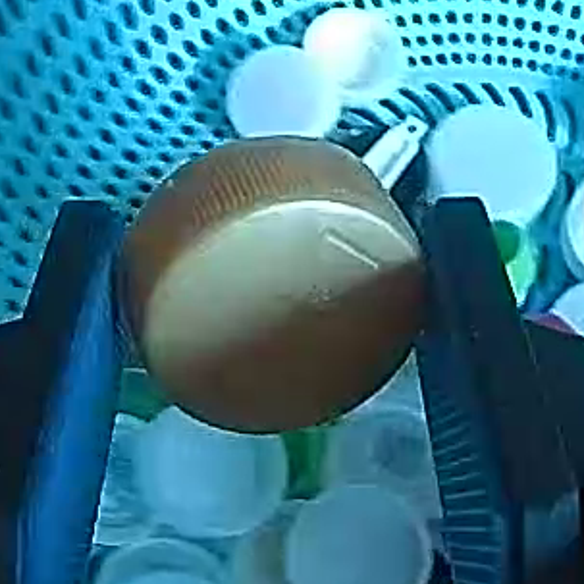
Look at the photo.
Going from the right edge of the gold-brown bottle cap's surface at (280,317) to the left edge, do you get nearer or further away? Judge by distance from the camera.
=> nearer
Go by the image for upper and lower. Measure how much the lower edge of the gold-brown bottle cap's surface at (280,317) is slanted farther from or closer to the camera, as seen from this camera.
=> farther by 32°
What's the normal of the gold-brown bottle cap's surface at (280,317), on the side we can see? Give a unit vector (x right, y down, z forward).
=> (0.16, 0.51, -0.84)
